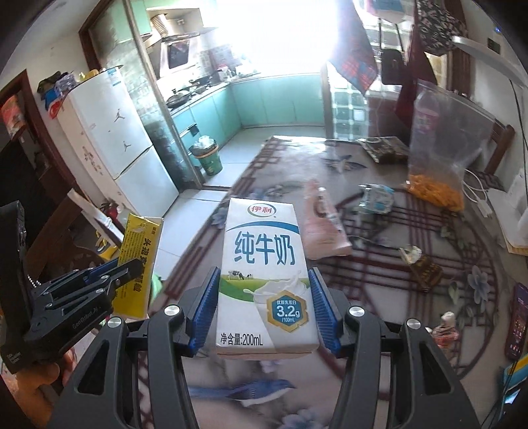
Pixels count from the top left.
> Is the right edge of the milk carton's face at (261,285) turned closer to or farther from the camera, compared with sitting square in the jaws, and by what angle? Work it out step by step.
Normal (right, down, forward): x=0.11, y=-0.74, z=-0.66
Line between the fingertips: x=1.00, y=0.00, z=0.00
Result: 6° farther.
